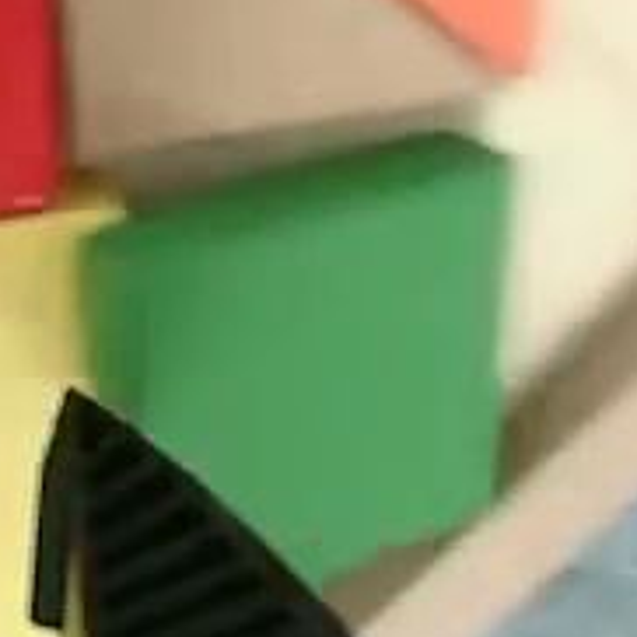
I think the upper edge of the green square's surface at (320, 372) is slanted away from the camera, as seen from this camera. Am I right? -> no
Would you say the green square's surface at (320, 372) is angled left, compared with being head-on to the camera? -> no
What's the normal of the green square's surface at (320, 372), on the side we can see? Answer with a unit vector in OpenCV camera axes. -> [0.37, 0.52, -0.77]
